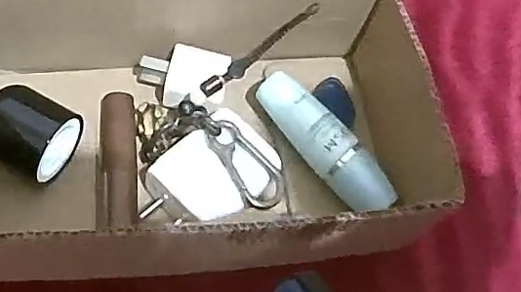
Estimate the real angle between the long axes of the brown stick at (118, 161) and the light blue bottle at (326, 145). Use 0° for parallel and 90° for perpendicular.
36 degrees
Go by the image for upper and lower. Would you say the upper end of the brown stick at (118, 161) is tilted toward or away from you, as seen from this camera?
away
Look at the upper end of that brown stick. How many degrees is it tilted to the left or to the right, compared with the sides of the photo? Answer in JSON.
{"direction": "left", "degrees": 1}
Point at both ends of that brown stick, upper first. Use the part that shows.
(116, 92) and (119, 229)
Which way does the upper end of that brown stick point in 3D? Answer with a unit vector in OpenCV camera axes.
(-0.12, -0.91, 0.40)
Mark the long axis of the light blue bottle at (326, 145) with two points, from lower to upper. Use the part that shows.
(385, 213) and (264, 78)
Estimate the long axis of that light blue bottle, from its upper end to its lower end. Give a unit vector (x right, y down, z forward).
(0.66, 0.72, -0.19)
